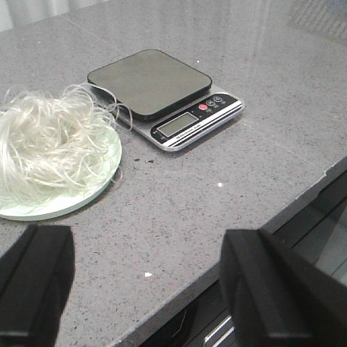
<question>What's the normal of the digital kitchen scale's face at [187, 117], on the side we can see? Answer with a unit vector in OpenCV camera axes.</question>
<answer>[0.10, -0.65, -0.75]</answer>
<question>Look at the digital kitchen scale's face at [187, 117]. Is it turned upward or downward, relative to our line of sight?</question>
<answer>Upward</answer>
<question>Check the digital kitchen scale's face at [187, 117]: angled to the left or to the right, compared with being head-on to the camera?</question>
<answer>To the right</answer>
